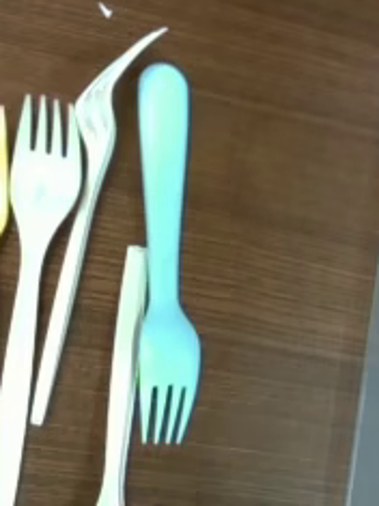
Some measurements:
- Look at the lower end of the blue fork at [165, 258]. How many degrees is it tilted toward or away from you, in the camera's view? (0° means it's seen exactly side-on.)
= 18° toward.
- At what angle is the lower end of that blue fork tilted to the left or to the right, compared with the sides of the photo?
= 2° right.
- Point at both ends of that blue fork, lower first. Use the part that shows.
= [171, 442] and [158, 63]
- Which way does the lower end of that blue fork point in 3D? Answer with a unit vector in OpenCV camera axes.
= x=0.05, y=0.96, z=-0.29
